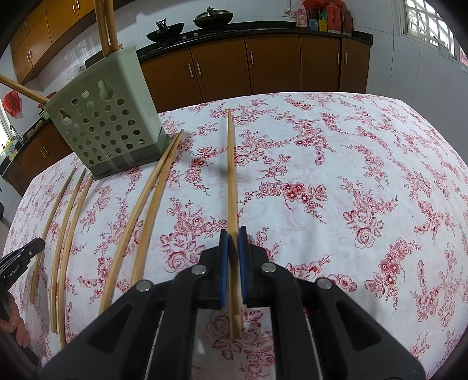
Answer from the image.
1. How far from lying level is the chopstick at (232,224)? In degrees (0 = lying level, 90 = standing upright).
0 degrees
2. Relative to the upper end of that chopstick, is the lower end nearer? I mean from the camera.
yes
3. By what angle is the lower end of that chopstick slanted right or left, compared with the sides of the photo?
right by 1 degree
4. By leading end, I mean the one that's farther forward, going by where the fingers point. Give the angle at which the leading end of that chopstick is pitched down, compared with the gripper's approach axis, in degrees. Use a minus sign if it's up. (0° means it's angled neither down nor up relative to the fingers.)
-35
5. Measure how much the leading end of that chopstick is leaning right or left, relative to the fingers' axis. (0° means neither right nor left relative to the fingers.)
left by 2 degrees
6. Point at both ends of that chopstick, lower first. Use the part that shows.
(236,338) and (230,108)
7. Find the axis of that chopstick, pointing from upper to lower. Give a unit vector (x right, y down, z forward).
x=0.03, y=0.76, z=-0.65
